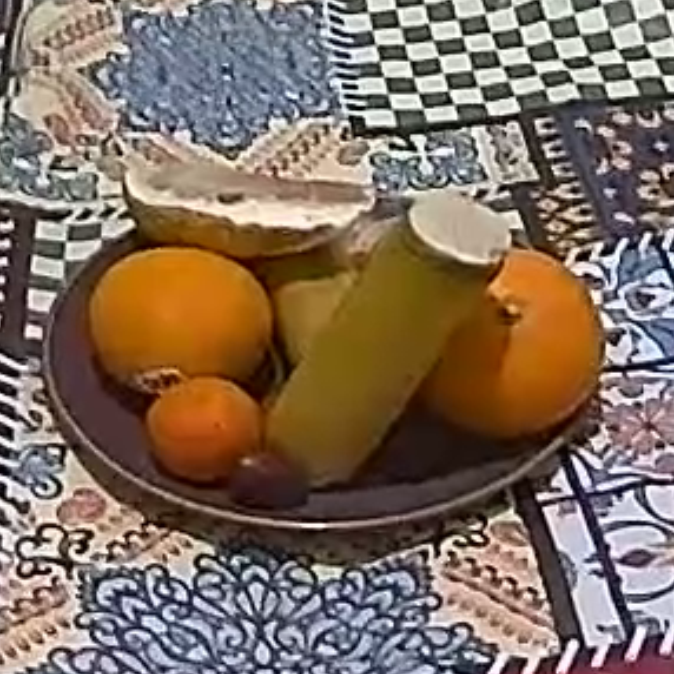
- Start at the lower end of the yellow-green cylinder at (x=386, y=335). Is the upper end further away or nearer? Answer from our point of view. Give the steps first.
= Ends: upper (x=476, y=197); lower (x=293, y=470)
Axis, lower to upper (right, down, forward): [0.45, -0.73, -0.51]
Result: nearer
